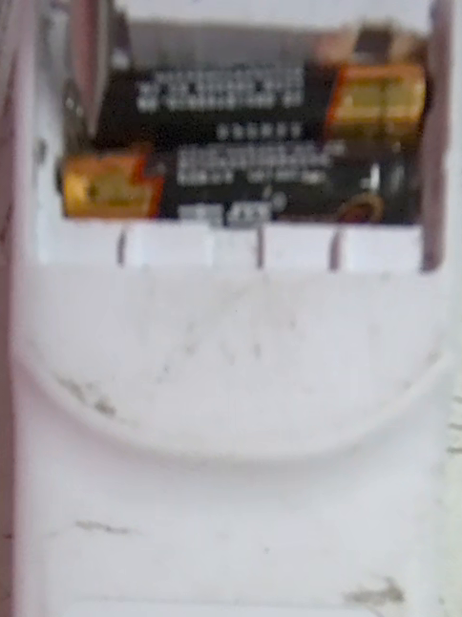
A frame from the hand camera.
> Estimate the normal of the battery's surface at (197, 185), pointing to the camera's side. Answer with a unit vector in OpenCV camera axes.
[-0.02, -0.42, -0.91]
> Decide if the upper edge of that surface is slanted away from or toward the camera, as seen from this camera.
away
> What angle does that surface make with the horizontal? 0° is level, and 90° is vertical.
6 deg
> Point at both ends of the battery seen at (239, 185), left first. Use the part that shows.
(62, 189) and (421, 181)
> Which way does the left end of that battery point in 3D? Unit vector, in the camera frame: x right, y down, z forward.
[-1.00, 0.01, 0.01]
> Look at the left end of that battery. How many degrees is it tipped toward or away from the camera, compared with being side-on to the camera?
0 deg
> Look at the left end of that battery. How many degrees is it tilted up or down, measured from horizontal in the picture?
down by 1 deg
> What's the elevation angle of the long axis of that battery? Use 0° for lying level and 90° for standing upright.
1 deg
